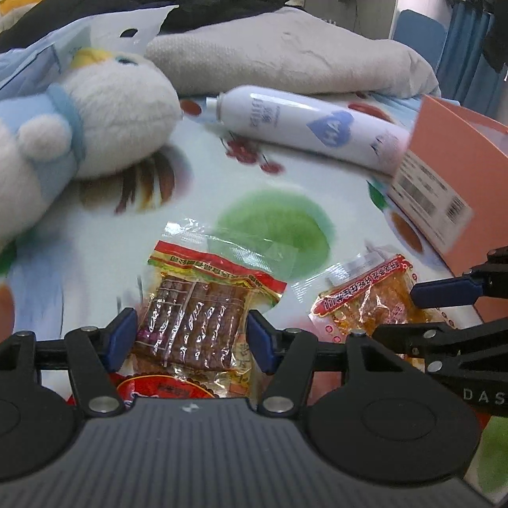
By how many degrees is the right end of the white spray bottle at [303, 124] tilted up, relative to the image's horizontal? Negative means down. -15
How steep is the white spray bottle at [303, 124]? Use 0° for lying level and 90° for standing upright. 0°
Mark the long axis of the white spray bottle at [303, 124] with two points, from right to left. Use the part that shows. [405, 157] and [197, 103]
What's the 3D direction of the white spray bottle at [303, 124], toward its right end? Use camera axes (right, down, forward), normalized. [0.97, 0.23, 0.05]
